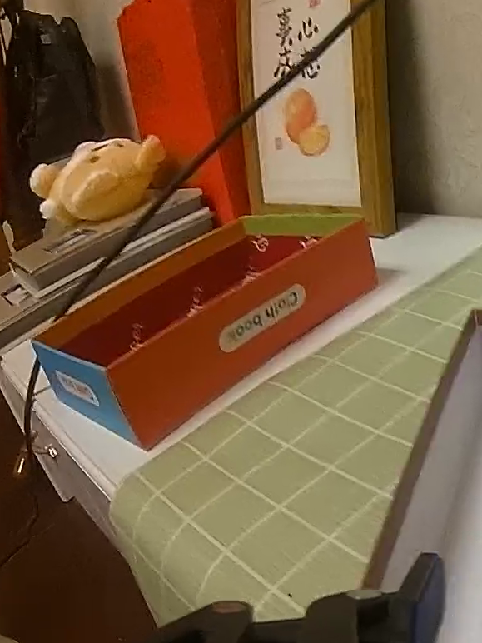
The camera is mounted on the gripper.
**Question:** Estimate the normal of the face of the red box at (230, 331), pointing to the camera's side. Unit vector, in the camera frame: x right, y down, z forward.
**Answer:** (0.57, 0.09, -0.81)

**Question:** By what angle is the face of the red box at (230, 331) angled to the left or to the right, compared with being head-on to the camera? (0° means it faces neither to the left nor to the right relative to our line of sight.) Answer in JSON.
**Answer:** {"direction": "right", "degrees": 34}

